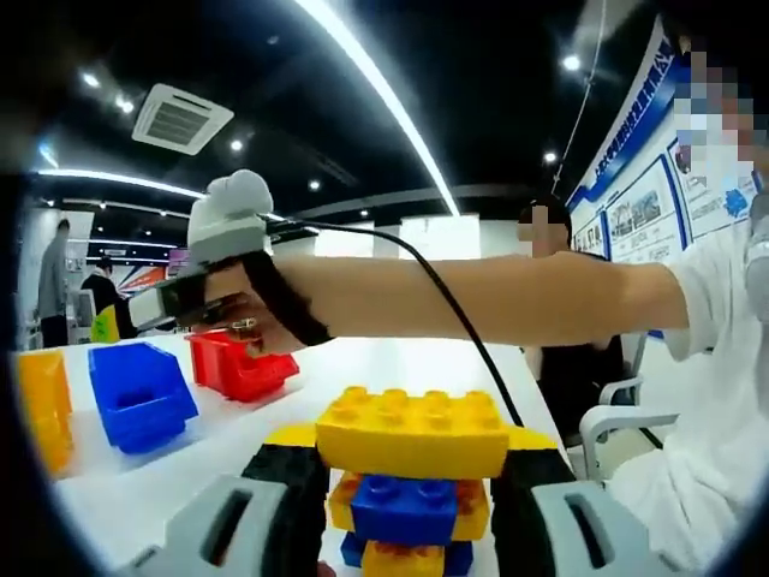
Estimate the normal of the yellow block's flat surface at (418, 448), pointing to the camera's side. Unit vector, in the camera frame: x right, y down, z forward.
(-0.18, -0.01, -0.98)
